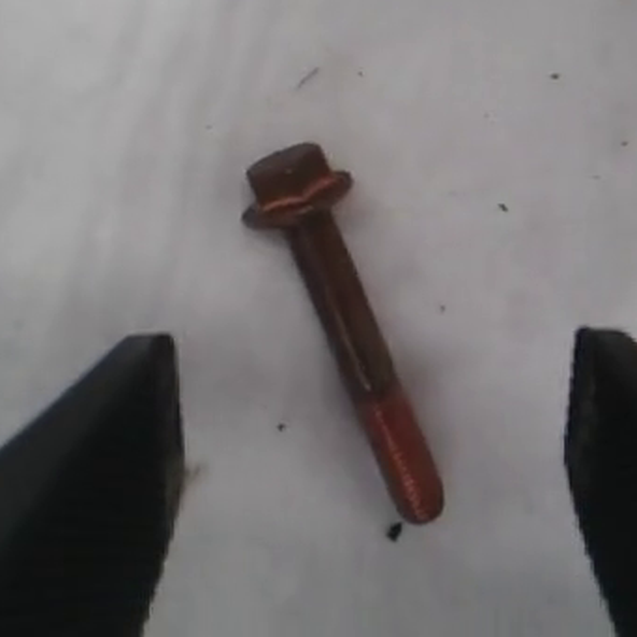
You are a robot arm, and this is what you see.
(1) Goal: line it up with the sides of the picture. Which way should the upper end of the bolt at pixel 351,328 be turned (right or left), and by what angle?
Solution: turn it 22 degrees right
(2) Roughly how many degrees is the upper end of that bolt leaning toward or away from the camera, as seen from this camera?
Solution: 18 degrees toward the camera
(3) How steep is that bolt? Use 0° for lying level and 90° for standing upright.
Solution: 1 degree
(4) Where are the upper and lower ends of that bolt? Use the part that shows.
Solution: 278,151 and 430,520
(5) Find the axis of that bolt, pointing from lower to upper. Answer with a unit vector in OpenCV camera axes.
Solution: (-0.38, -0.88, -0.28)
